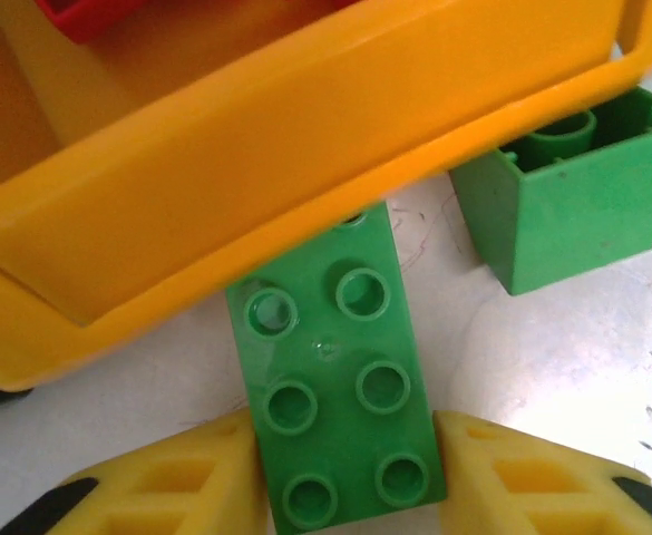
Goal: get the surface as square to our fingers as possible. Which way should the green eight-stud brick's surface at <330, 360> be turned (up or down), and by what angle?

turn it 26° down

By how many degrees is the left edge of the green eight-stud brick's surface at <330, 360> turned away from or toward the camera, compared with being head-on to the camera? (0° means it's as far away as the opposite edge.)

0°

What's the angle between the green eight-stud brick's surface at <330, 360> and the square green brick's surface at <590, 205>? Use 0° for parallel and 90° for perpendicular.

43°

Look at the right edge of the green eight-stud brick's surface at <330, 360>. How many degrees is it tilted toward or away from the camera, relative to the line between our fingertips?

2° away

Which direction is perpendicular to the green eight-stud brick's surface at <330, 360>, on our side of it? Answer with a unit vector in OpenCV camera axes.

x=-0.02, y=-0.01, z=-1.00

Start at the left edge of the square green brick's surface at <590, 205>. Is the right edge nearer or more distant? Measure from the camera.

more distant

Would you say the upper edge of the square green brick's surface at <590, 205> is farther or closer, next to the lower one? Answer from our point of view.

closer

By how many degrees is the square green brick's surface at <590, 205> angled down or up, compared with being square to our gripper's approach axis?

16° down

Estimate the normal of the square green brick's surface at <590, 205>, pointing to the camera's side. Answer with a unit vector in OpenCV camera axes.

x=0.15, y=0.66, z=-0.74

